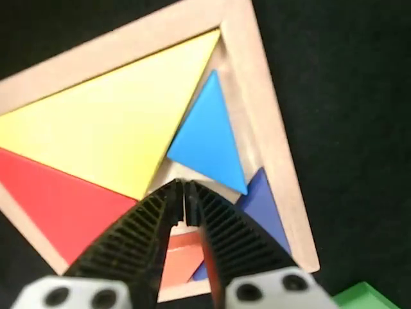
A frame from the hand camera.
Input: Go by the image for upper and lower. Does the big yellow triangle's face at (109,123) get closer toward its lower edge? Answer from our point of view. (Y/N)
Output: N
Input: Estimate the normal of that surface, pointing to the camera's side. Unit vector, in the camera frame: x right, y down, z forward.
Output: (-0.02, 0.48, -0.87)
